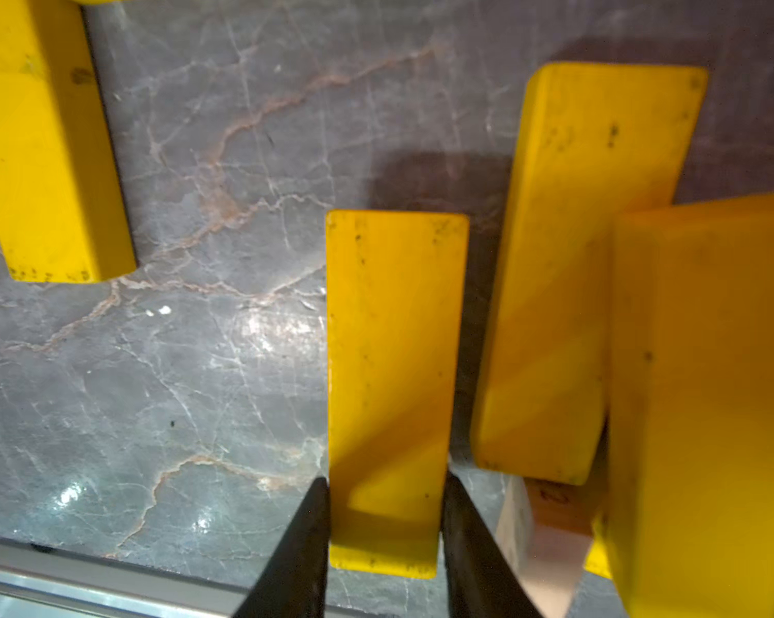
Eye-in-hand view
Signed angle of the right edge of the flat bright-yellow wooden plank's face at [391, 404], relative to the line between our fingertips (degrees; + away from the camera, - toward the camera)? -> -4
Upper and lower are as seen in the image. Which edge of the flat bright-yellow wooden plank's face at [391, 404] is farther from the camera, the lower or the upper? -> lower
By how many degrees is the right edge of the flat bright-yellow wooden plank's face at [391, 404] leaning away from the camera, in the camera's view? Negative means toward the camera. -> -4
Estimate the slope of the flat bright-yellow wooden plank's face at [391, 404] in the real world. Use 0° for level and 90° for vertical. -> 7 deg
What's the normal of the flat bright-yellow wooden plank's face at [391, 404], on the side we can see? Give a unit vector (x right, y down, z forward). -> (-0.07, 0.23, -0.97)
